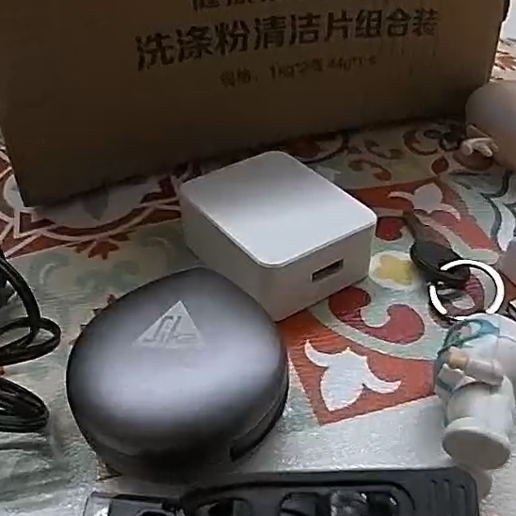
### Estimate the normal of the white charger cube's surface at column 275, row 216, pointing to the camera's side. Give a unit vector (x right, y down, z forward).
[0.00, -0.76, -0.65]

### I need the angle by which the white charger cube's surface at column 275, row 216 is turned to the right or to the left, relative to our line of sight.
2 degrees right

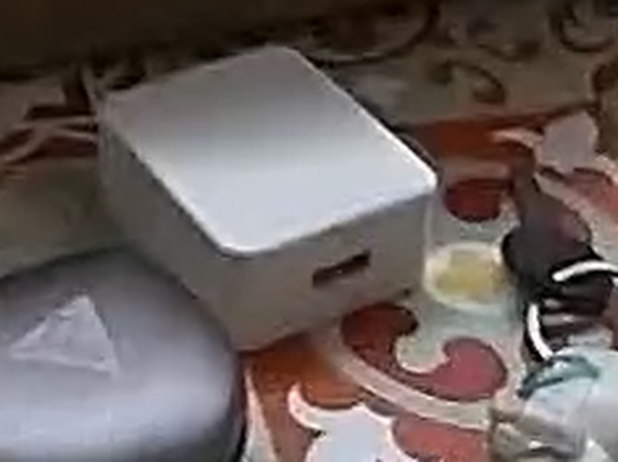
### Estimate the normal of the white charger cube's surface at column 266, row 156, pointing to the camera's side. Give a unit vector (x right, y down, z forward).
[0.06, -0.78, -0.63]

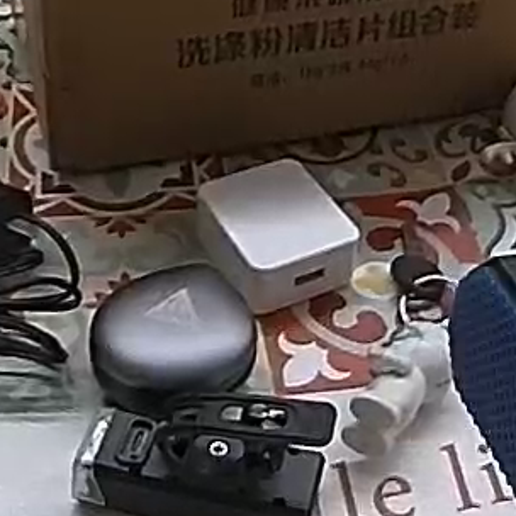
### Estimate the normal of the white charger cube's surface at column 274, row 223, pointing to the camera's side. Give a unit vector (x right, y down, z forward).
[0.06, -0.73, -0.68]

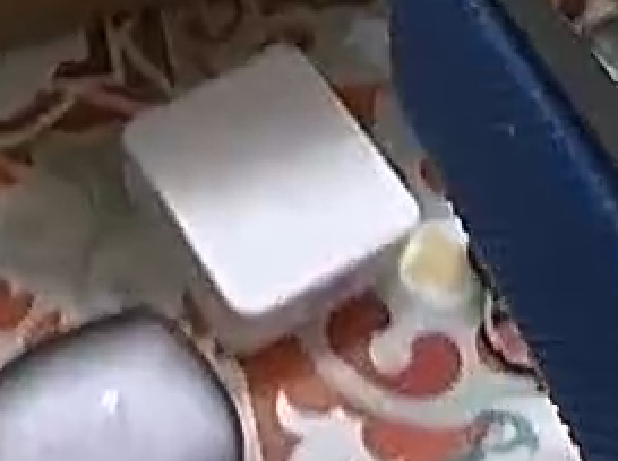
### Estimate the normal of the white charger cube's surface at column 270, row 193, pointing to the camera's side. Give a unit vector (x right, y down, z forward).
[0.12, -0.45, -0.89]

